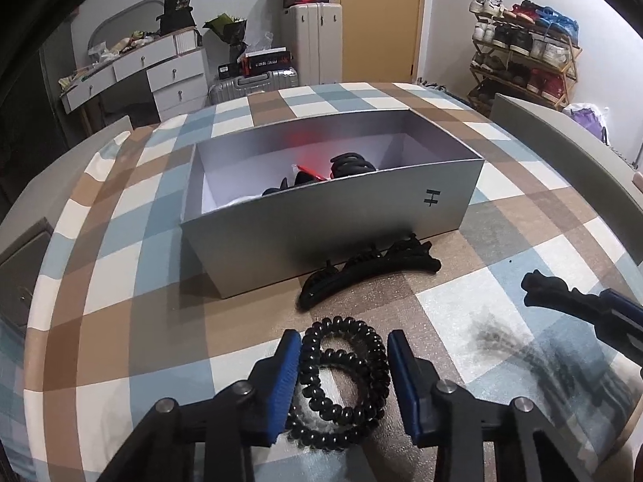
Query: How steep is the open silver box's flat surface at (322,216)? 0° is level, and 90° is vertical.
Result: 89 degrees
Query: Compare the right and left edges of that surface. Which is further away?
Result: Right
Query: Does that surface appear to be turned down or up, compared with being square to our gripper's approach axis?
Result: Down
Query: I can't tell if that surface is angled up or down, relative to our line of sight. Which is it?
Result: Down
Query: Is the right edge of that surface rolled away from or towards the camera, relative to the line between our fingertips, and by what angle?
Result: 21 degrees away
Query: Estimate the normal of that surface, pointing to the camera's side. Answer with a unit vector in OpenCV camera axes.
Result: (0.32, 0.67, -0.67)
